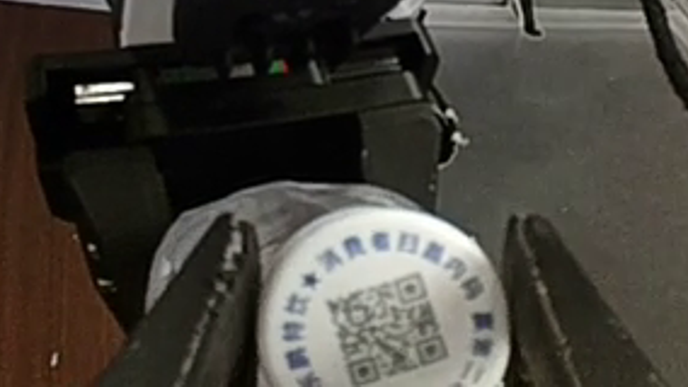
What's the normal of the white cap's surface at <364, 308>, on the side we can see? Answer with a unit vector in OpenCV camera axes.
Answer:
x=0.18, y=0.07, z=-0.98
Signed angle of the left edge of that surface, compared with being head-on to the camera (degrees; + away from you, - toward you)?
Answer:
-12
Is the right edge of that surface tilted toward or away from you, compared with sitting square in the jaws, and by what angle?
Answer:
12° away from me.
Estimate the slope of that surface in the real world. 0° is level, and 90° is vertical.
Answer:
45°.
